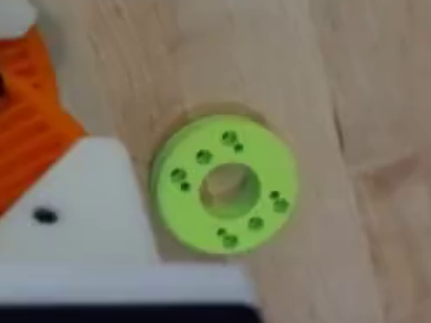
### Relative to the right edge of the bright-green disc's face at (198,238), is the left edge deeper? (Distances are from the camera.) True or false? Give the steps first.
Normal (right, down, forward): (0.38, 0.35, -0.85)
Result: False

